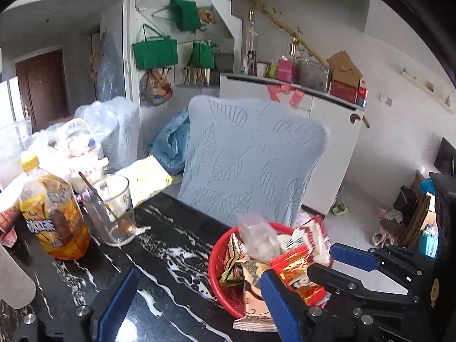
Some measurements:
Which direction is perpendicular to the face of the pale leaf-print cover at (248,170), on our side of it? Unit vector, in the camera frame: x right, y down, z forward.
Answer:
x=-0.37, y=-0.03, z=-0.93
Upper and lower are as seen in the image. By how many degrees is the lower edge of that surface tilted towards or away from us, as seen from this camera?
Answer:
towards by 2 degrees
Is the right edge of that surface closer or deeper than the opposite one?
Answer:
closer
